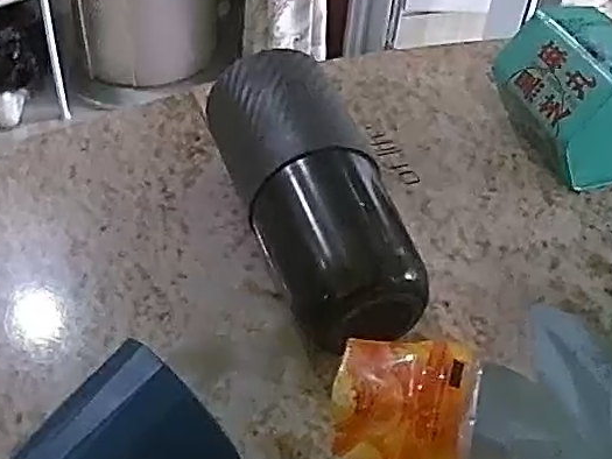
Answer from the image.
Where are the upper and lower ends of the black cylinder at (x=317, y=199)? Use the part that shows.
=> (x=247, y=55) and (x=387, y=345)
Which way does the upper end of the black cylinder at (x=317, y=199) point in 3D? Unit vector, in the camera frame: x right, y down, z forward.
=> [-0.35, -0.78, 0.52]
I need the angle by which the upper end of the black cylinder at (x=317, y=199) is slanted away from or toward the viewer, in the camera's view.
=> 35° away
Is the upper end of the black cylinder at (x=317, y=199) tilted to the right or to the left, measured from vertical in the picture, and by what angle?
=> 26° left
